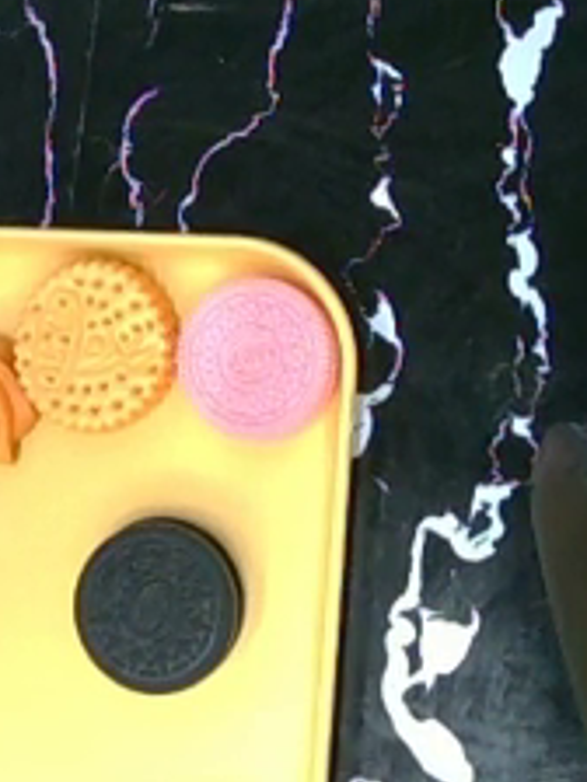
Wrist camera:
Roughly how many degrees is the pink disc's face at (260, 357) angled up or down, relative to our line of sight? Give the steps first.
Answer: Normal (right, down, forward): x=-0.26, y=-0.02, z=-0.97
Result: 3° up
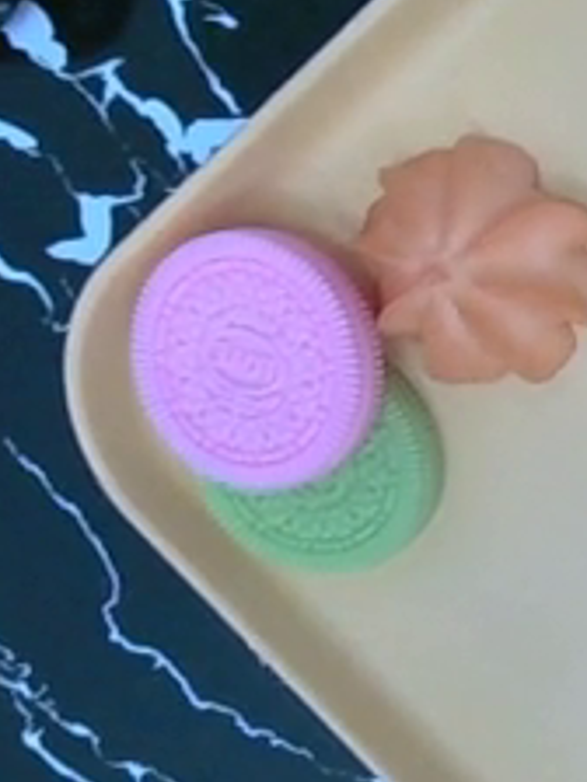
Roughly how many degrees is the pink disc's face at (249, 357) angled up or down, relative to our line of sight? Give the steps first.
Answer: Normal (right, down, forward): x=-0.60, y=0.08, z=-0.79
Result: 4° down
